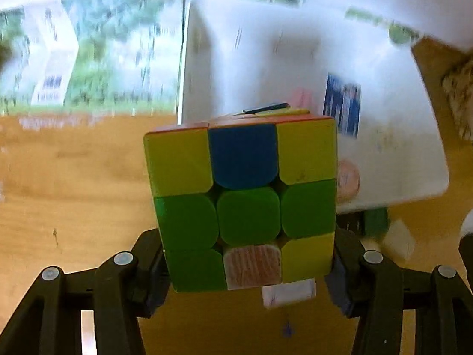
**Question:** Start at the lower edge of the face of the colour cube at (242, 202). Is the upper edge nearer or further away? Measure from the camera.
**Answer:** Nearer.

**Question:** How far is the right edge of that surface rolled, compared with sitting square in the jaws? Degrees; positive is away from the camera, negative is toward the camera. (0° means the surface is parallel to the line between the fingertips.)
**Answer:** 3

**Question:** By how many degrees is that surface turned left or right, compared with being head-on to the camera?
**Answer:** Right by 3 deg.

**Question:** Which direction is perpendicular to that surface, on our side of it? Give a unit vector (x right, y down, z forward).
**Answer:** (0.03, 0.31, -0.95)

